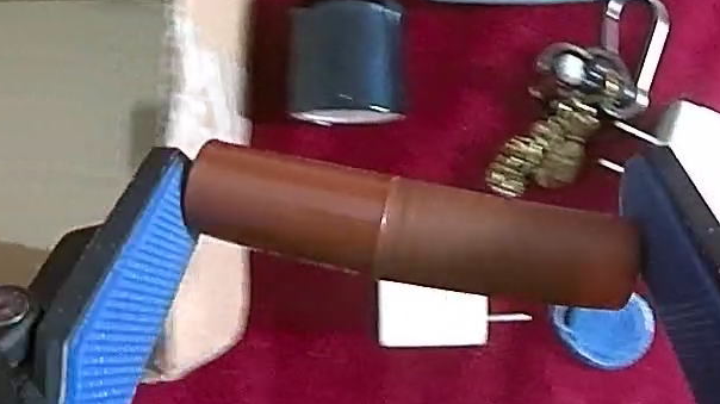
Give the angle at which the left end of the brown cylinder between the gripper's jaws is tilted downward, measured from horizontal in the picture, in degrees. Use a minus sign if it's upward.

-10

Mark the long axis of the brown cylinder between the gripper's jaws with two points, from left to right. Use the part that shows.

(185,184) and (642,268)

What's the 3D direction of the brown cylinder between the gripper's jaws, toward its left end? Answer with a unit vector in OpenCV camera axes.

[-0.97, -0.19, 0.13]

